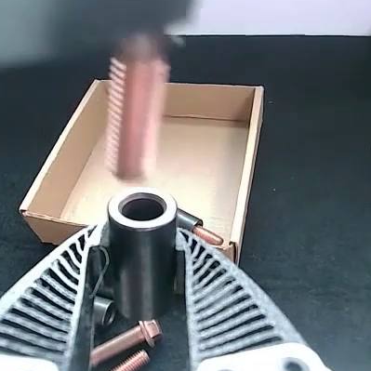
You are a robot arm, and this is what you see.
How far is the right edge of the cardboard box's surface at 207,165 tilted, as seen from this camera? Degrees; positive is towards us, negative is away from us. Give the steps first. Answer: Normal (right, down, forward): (-0.12, -0.64, -0.76)
Result: 6
